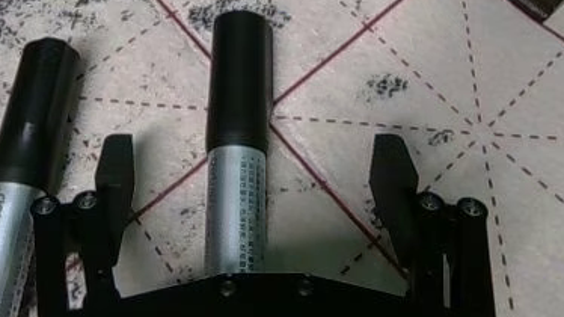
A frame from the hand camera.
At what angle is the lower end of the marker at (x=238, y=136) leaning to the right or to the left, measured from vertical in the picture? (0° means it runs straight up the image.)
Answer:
Left by 2°
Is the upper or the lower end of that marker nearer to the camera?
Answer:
Lower
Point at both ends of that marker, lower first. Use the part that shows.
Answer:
(x=232, y=275) and (x=243, y=11)
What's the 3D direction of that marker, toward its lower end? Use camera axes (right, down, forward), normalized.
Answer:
x=-0.01, y=0.96, z=-0.28
